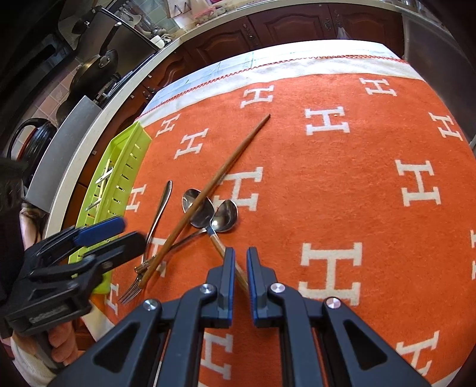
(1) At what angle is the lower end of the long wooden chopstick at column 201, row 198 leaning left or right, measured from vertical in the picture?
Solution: 37 deg left
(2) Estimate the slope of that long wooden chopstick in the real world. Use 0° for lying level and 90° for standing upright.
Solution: 3 deg
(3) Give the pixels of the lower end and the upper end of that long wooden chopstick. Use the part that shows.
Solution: column 139, row 287 and column 270, row 114
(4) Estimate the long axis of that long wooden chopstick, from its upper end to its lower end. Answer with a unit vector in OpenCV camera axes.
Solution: x=-0.59, y=0.78, z=-0.20
